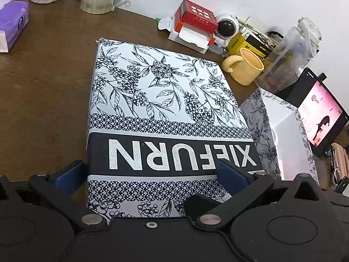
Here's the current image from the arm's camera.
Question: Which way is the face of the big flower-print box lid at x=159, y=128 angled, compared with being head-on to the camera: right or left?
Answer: Right.

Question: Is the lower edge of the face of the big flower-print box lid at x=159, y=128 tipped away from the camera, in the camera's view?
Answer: No.

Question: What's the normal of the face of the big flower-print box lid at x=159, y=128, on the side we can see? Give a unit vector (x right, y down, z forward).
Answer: x=0.39, y=-0.53, z=-0.75

